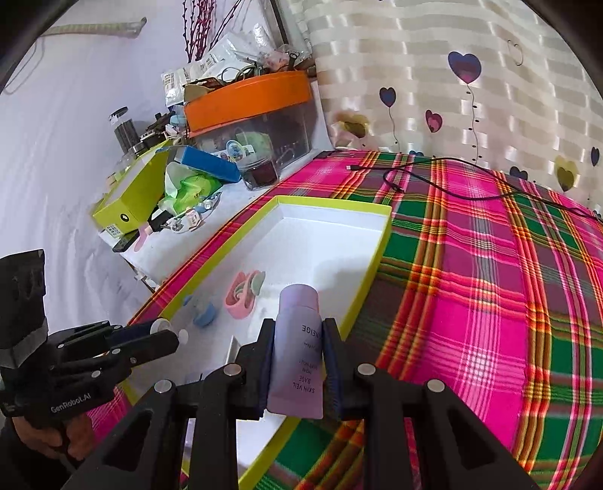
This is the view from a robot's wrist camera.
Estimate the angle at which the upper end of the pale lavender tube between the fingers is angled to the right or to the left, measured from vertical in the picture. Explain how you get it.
Ends: upper <298, 284>; lower <296, 418>
Result: 1° to the right
